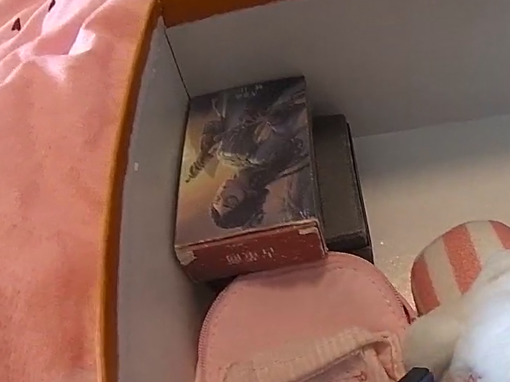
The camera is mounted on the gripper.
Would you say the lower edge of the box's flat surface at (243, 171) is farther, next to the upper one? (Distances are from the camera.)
No
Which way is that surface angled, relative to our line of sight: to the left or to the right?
Left
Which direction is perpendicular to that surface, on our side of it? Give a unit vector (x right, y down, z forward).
x=-0.22, y=-0.65, z=-0.73
